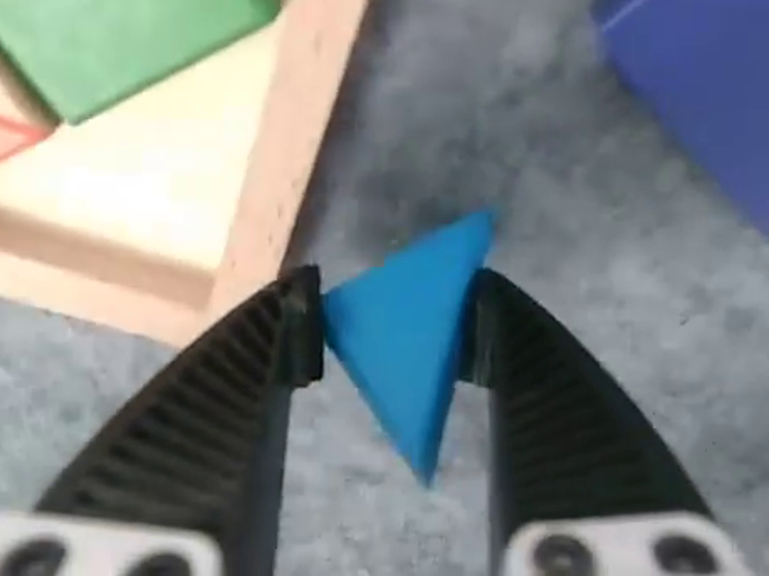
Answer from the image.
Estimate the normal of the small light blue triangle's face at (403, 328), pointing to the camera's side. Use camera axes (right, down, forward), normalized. x=-0.13, y=-0.14, z=-0.98
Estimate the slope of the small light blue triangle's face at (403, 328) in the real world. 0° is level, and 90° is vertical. 46 degrees
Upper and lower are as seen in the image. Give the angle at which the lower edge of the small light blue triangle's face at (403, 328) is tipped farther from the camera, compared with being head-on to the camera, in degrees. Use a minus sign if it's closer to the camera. -5
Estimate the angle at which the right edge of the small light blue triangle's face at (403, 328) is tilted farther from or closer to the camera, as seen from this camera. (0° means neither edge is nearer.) 6 degrees closer to the camera
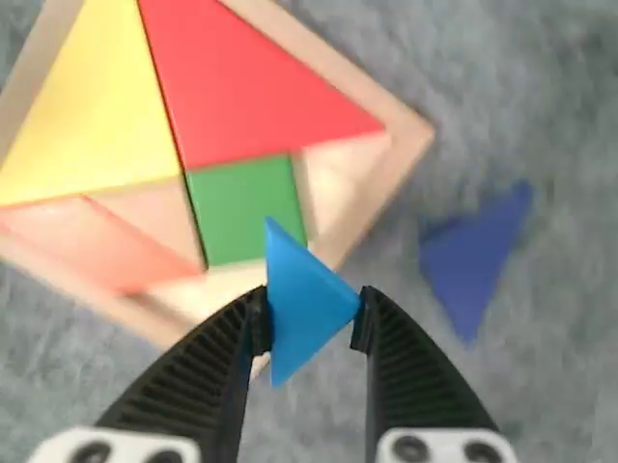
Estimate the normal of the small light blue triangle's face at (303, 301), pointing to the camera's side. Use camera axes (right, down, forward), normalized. x=-0.08, y=0.34, z=-0.94
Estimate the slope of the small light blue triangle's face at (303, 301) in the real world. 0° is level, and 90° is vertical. 7 degrees
